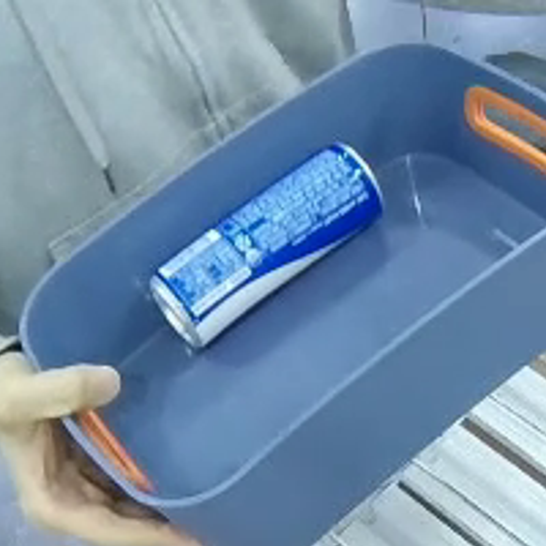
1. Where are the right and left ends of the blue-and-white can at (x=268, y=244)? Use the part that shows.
(x=372, y=175) and (x=168, y=318)
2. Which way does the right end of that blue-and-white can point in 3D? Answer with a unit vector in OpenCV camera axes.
(0.79, -0.56, 0.26)
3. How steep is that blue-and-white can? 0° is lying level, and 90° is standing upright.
2°.
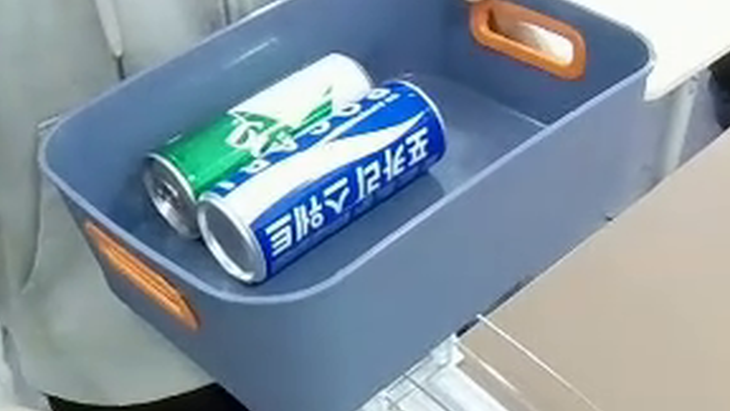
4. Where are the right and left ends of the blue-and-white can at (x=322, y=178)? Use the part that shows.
(x=435, y=105) and (x=211, y=254)
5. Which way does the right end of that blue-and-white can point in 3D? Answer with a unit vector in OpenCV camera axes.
(0.72, -0.51, 0.47)
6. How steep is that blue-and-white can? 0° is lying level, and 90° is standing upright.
1°.
